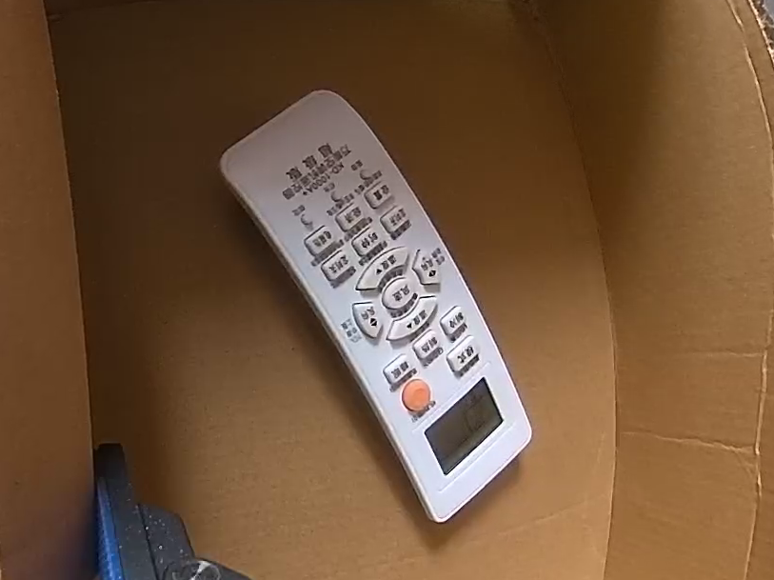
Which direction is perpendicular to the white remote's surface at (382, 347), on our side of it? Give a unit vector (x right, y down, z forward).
x=0.47, y=-0.03, z=-0.88
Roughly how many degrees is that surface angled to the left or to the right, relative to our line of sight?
Right by 28°.
